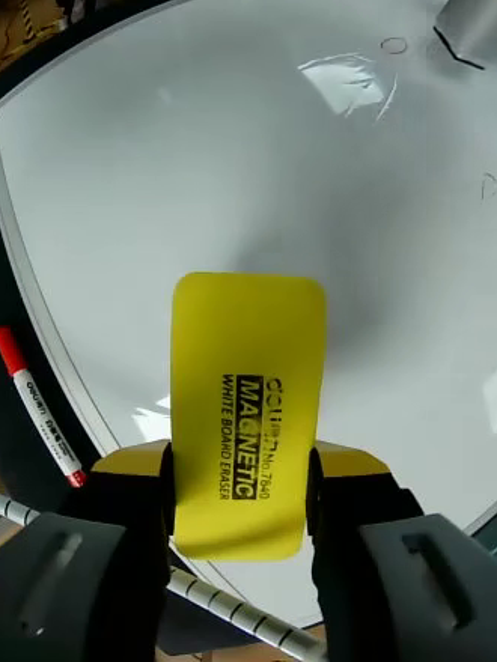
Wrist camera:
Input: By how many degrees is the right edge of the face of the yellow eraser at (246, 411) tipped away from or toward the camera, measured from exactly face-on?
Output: Away by 5 degrees
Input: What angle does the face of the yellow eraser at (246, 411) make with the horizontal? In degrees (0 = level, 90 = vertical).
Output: 7 degrees
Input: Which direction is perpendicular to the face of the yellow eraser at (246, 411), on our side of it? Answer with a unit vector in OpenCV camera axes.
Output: (0.09, -0.03, -1.00)
